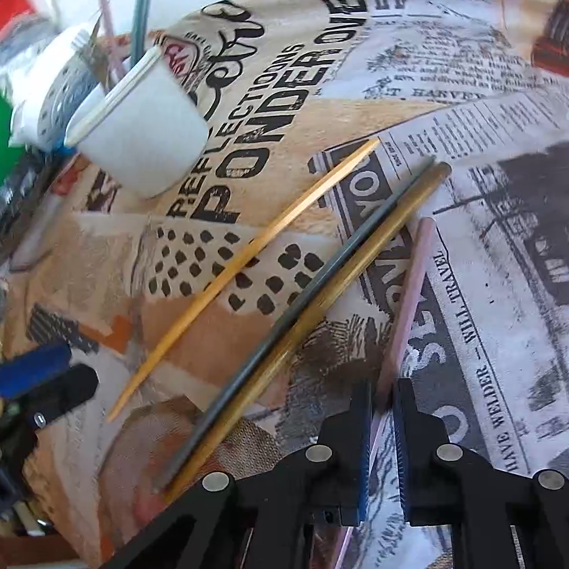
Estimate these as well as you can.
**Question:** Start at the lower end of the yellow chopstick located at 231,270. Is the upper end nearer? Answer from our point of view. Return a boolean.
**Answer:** true

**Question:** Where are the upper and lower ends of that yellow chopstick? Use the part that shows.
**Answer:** 379,140 and 108,421

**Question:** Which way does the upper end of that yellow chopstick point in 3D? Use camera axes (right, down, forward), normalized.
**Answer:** [0.72, -0.69, -0.09]

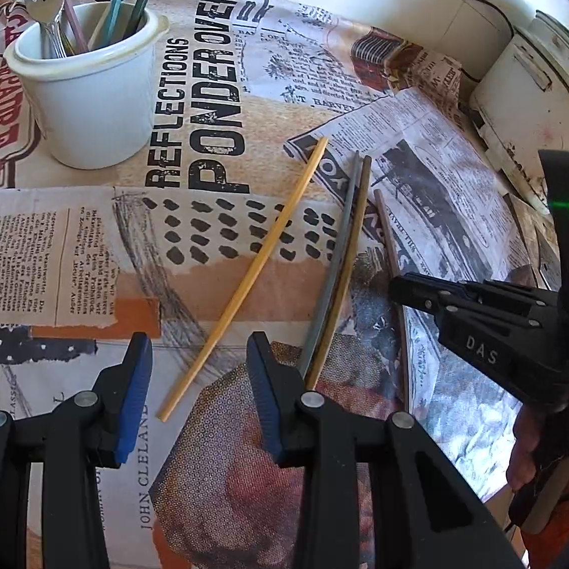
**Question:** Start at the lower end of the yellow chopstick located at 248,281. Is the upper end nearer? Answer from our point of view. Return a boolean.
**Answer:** false

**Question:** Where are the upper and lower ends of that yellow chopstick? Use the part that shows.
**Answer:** 326,137 and 161,420

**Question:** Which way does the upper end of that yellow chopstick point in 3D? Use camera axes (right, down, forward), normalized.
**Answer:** [0.43, -0.81, 0.40]

